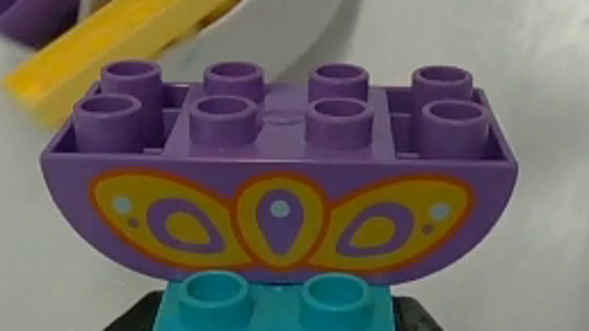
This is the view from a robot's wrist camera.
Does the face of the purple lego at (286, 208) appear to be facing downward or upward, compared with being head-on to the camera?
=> down
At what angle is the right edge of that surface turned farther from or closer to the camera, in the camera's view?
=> 3° closer
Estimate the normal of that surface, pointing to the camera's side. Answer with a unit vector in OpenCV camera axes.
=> (-0.04, 0.46, -0.89)
